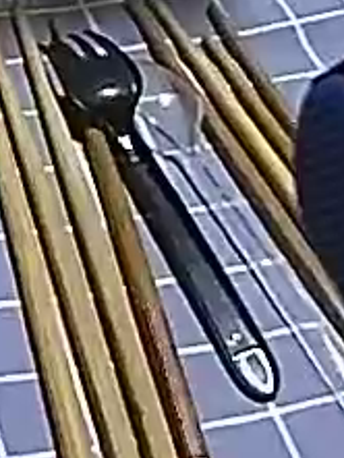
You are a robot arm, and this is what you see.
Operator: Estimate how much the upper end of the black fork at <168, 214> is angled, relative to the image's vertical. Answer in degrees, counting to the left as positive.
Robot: 29
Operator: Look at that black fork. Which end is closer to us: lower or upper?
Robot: The lower end
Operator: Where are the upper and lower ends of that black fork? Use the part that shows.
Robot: <64, 27> and <269, 401>
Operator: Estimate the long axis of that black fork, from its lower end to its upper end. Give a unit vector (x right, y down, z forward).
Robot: [-0.42, -0.76, 0.49]
